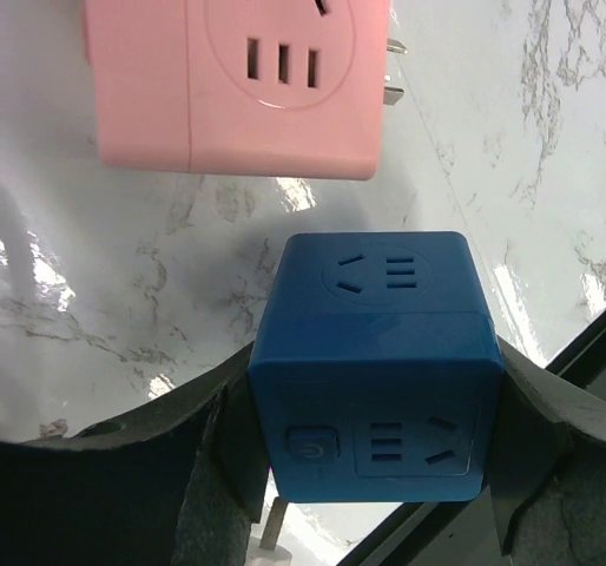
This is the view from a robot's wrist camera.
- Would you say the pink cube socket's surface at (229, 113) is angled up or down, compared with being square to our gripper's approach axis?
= Up.
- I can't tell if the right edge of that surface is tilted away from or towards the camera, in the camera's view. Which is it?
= Away.
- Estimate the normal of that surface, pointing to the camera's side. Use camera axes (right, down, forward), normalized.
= (0.32, 0.26, -0.91)
